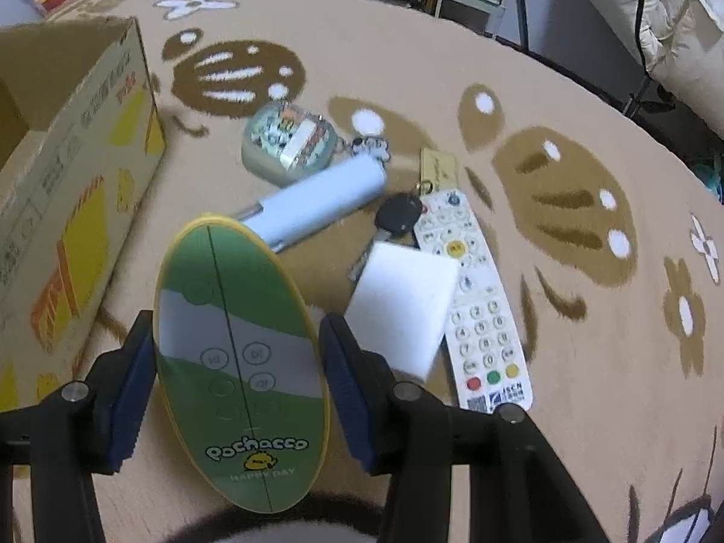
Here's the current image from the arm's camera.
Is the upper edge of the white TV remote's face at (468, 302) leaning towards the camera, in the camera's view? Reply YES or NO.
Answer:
NO
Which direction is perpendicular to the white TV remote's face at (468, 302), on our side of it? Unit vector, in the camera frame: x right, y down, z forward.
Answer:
(-0.09, -0.42, -0.90)
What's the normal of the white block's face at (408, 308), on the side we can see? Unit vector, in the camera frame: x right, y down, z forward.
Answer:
(-0.09, -0.36, -0.93)
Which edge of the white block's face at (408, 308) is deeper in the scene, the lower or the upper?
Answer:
upper
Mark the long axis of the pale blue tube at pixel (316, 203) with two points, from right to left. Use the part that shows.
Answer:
(382, 165) and (250, 240)
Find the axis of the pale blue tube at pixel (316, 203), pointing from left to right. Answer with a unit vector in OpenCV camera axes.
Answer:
(0.74, -0.50, 0.45)
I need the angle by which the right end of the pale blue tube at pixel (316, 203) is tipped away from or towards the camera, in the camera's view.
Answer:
away by 27°
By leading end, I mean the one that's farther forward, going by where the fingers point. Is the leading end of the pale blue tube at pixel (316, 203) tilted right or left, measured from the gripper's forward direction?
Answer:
right
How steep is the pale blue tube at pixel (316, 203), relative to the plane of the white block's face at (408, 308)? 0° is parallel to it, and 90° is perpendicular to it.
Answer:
18°
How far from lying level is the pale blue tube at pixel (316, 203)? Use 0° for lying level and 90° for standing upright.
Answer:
3°
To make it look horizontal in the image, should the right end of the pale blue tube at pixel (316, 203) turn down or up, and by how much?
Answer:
turn it down by 29°
